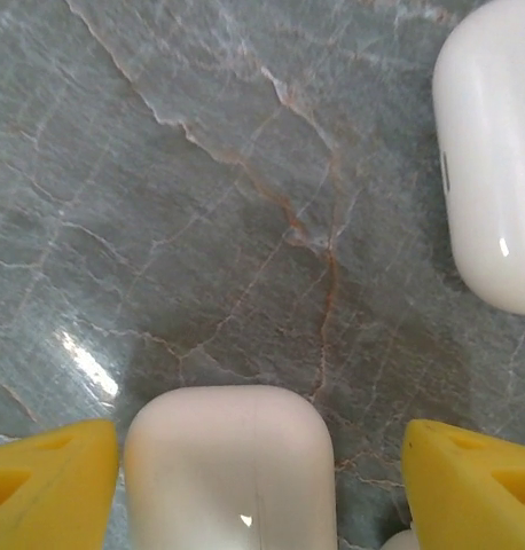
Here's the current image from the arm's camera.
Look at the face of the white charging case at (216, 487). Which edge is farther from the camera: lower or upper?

the lower edge

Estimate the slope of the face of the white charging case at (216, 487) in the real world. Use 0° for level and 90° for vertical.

5 degrees

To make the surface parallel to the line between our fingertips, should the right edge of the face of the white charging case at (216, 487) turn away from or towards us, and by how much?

turn it 1 degree away from us

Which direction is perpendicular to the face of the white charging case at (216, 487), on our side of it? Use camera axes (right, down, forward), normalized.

x=-0.01, y=0.07, z=-1.00

